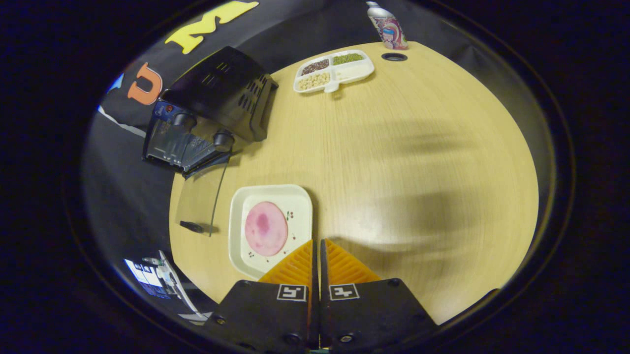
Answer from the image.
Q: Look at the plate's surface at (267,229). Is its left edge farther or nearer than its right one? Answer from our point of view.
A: farther
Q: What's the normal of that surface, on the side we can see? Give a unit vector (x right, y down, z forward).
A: (-0.45, -0.24, -0.86)
